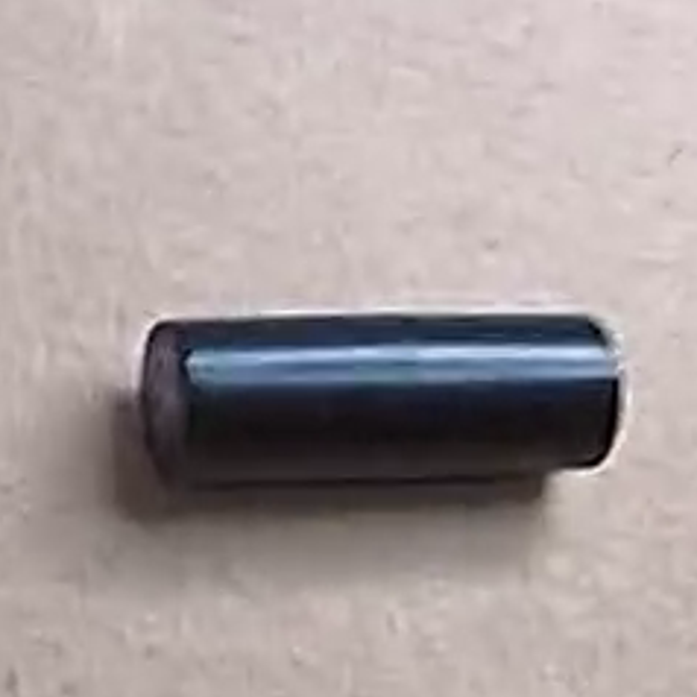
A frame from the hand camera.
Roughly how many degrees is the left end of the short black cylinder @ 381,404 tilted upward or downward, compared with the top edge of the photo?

0°.

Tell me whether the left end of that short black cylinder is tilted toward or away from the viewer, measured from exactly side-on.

Toward.

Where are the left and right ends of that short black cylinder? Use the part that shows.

139,404 and 620,406

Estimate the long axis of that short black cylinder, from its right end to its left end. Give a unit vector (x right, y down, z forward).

x=-0.91, y=0.00, z=-0.40

